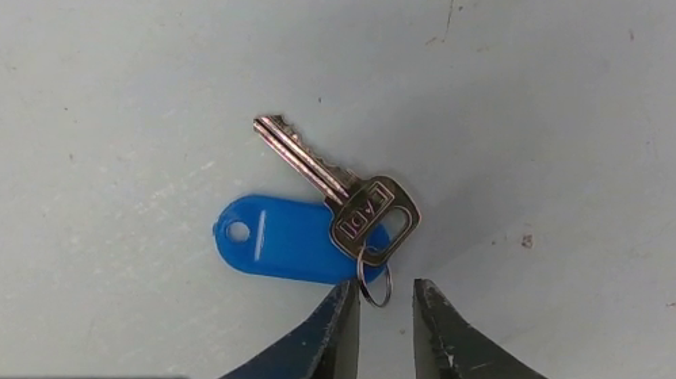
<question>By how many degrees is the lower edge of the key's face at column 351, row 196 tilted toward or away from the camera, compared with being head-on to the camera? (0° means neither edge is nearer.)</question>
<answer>3° toward the camera.</answer>
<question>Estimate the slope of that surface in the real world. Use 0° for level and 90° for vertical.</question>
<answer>11°.</answer>
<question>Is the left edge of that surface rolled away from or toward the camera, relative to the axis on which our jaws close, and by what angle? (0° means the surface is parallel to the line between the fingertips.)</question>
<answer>11° toward the camera.</answer>
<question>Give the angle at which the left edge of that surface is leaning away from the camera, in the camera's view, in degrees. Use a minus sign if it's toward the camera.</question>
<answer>-7</answer>
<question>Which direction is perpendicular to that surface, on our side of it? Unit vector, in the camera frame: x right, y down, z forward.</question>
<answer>[0.10, -0.07, -0.99]</answer>
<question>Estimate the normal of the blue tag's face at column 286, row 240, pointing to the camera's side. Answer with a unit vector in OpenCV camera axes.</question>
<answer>[0.07, 0.06, -1.00]</answer>
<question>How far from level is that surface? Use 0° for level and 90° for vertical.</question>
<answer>3°.</answer>
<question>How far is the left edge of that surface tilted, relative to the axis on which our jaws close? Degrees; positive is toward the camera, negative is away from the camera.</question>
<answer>10</answer>
